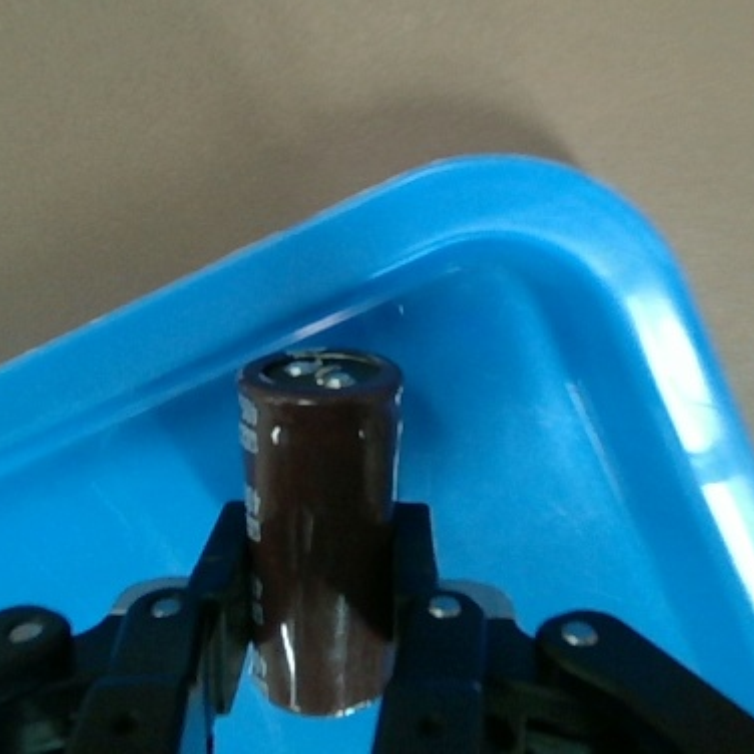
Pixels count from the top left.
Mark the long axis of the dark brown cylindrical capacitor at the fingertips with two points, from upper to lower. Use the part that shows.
(x=319, y=351) and (x=322, y=715)
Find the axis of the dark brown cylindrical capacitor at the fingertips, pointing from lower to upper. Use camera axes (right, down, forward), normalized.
x=0.01, y=-0.96, z=-0.27
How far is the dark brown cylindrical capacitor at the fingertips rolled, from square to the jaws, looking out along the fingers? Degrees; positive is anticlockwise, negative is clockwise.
-1
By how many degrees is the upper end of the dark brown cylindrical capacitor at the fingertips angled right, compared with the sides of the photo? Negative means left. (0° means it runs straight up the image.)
0
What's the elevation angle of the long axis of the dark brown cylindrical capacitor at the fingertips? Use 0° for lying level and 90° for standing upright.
3 degrees
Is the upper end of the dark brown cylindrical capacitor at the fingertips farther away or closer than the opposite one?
closer
